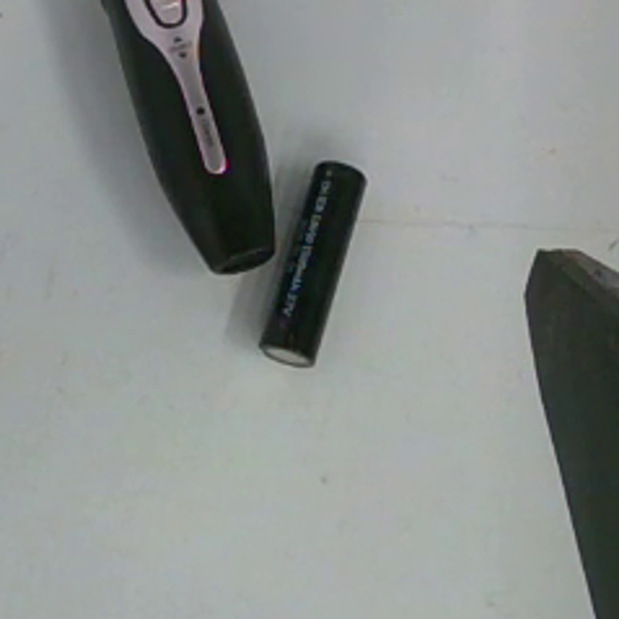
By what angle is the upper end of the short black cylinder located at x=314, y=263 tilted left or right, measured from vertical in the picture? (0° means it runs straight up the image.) Right by 17 degrees.
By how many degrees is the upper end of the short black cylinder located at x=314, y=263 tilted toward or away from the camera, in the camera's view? Away by 19 degrees.
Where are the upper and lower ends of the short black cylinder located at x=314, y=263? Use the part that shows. x=344, y=164 and x=283, y=363
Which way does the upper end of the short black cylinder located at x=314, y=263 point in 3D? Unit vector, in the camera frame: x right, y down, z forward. [0.28, -0.92, 0.28]
